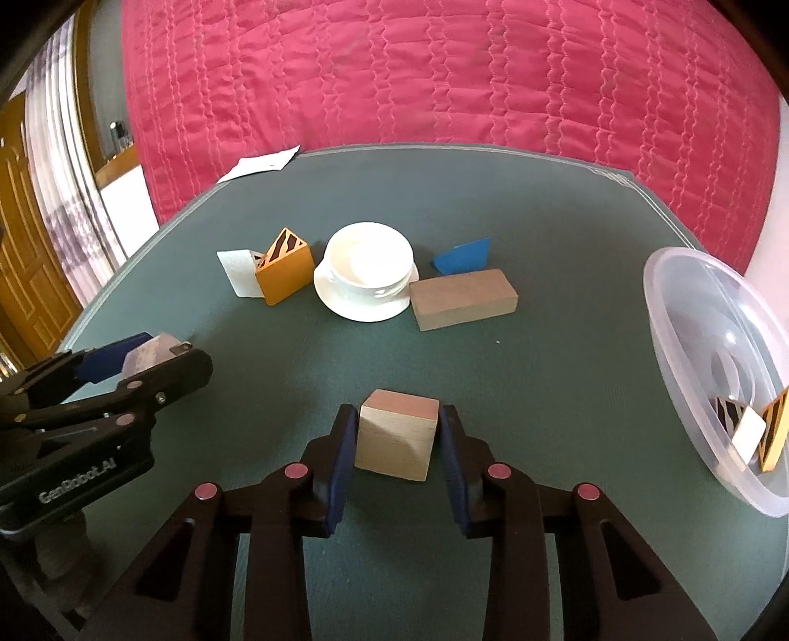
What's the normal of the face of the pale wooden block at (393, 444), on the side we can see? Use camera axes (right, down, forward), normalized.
(-0.15, 0.12, -0.98)
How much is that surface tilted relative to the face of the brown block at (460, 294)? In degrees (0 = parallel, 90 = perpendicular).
48 degrees.
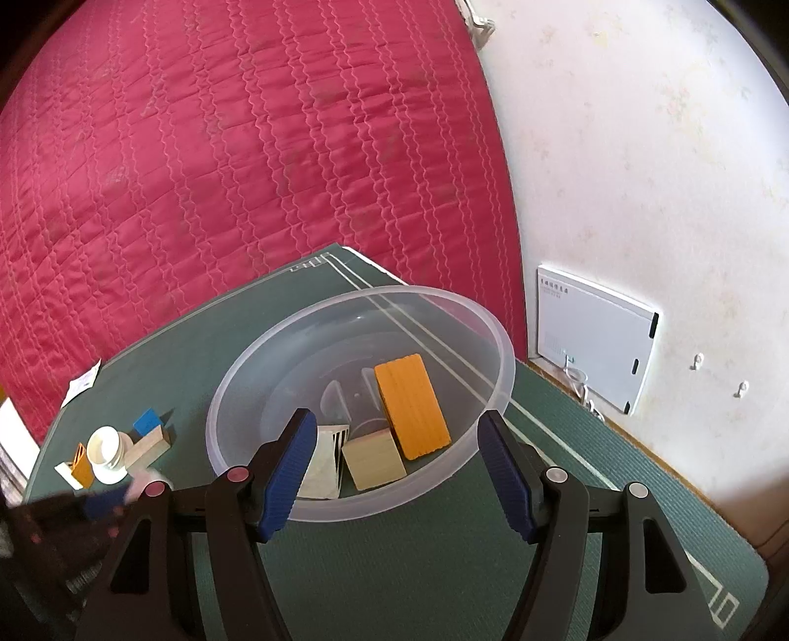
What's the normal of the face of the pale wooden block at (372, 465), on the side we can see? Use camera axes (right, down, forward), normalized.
(0.02, -0.26, -0.96)
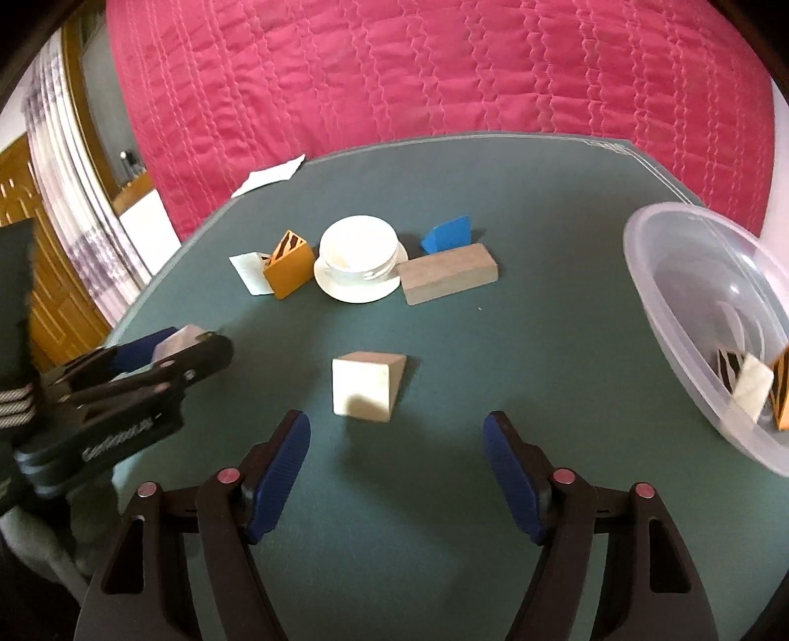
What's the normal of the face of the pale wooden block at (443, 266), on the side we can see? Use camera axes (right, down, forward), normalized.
(-0.21, -0.63, -0.74)
